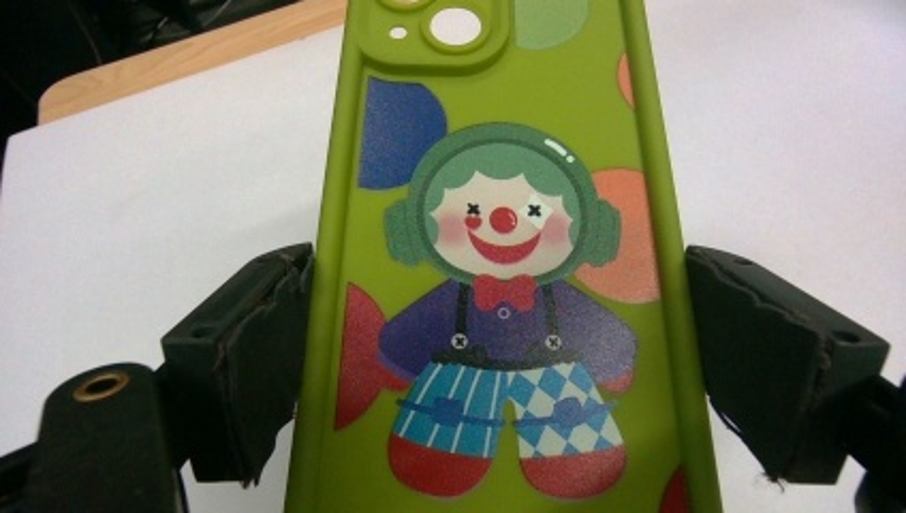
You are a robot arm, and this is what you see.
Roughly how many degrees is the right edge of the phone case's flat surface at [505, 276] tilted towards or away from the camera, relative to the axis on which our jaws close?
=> 1 degree away
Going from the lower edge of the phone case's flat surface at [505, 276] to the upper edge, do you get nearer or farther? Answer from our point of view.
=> farther
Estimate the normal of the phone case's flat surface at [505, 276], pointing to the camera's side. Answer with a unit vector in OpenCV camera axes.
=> x=0.02, y=-0.31, z=-0.95
